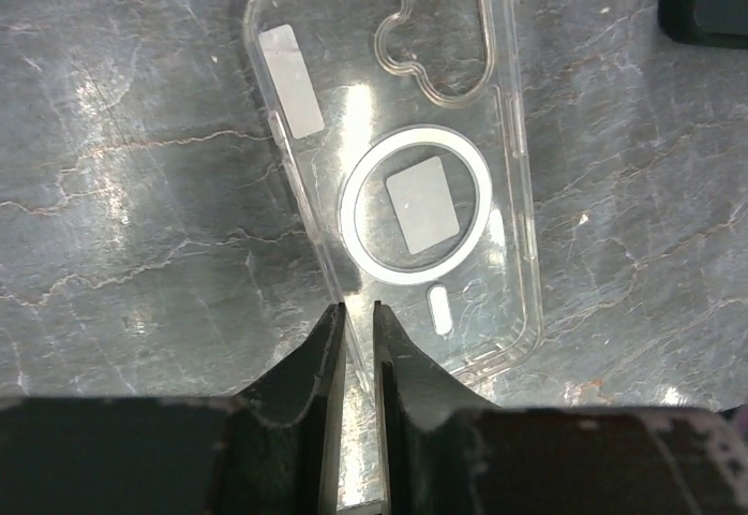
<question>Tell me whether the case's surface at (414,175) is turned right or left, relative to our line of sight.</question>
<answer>Right</answer>
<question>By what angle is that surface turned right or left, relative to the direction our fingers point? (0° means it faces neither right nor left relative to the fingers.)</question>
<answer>19° right</answer>
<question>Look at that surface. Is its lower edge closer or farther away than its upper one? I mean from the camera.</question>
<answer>Farther away</answer>
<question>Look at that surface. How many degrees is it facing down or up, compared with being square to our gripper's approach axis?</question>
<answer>29° up</answer>
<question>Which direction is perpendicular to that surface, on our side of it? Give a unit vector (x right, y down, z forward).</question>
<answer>(0.31, 0.35, -0.88)</answer>
